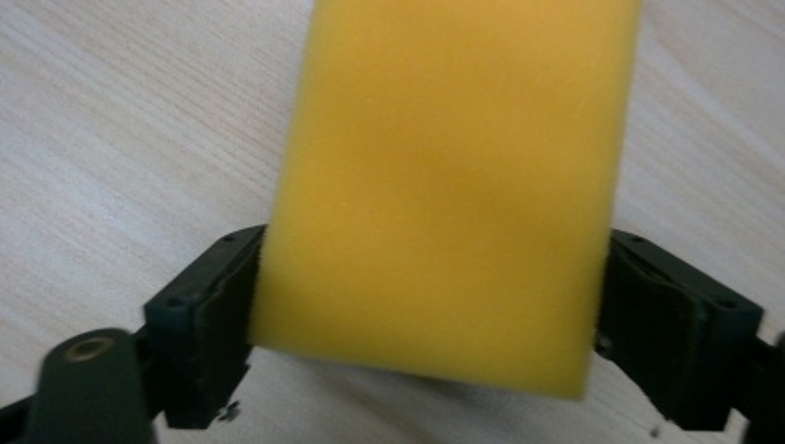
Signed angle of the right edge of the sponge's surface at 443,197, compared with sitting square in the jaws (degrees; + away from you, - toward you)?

-1

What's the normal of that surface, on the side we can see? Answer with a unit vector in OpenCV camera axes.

(-0.02, -0.07, -1.00)

